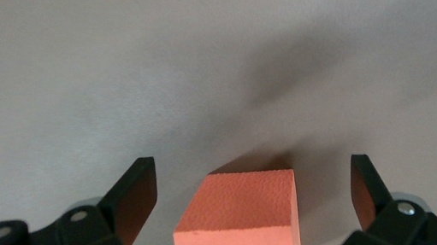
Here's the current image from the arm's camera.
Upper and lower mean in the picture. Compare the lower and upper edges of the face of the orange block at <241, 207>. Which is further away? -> Upper
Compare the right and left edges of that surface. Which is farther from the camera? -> Left
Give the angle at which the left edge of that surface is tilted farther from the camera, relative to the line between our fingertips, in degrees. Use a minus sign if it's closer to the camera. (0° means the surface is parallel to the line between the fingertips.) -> 7
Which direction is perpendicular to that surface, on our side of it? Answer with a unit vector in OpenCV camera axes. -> [-0.16, -0.93, -0.33]
